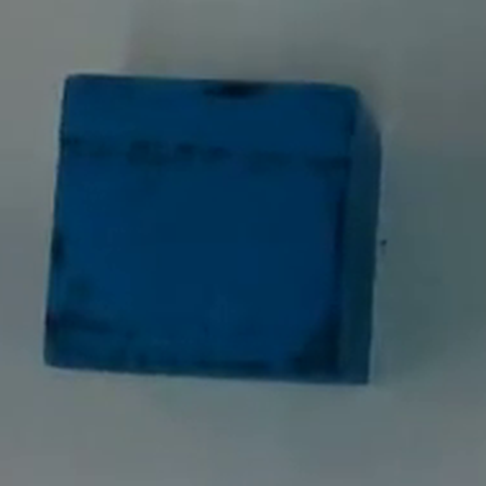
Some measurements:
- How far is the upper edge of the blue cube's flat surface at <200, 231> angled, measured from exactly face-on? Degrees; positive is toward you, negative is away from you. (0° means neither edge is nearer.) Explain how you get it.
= Normal (right, down, forward): [-0.20, -0.17, -0.97]
Result: -10
